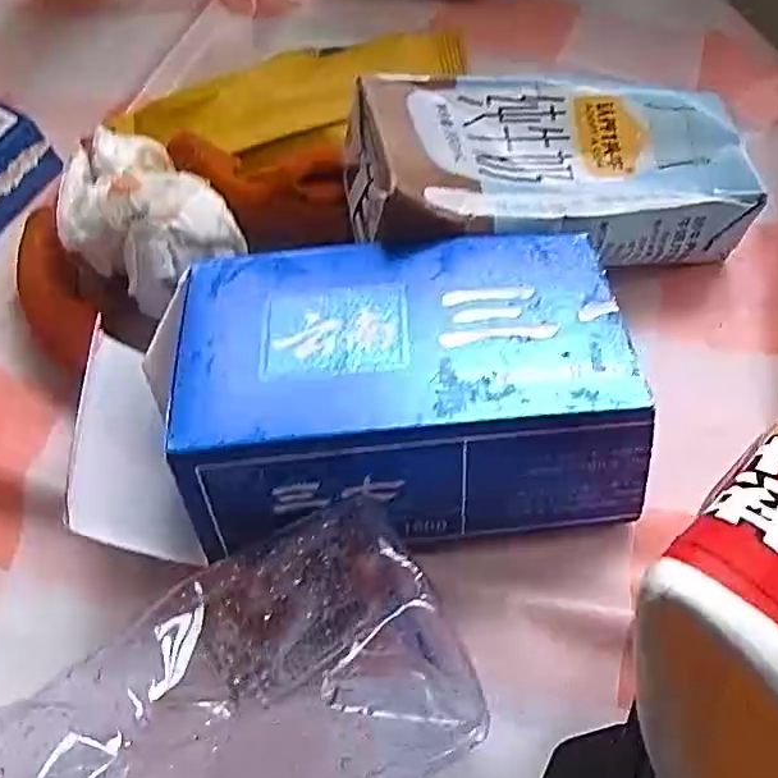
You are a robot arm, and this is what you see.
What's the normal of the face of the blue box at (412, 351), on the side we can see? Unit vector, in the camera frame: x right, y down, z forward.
x=-0.03, y=-0.58, z=-0.81
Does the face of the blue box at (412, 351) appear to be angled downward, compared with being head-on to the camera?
no
